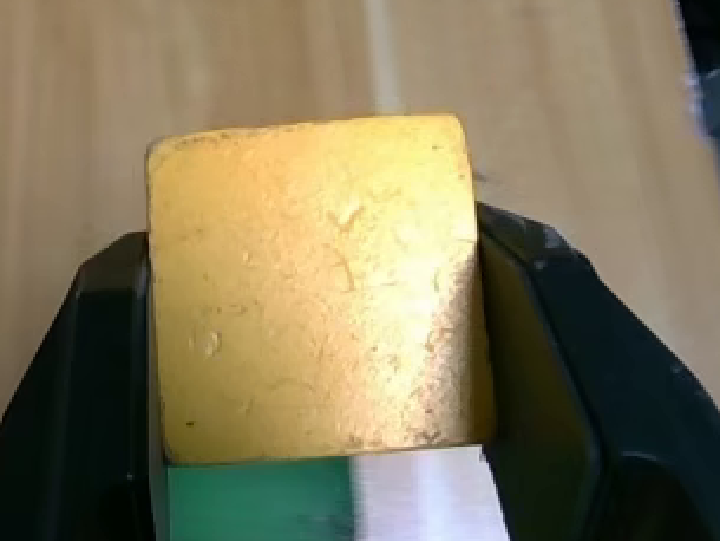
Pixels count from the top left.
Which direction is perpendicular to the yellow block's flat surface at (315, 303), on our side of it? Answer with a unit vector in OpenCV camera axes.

[0.09, -0.17, -0.98]

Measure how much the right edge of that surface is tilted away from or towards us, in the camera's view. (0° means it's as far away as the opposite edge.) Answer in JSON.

{"direction": "away", "degrees": 3}

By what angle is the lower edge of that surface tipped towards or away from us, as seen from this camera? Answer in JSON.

{"direction": "towards", "degrees": 8}

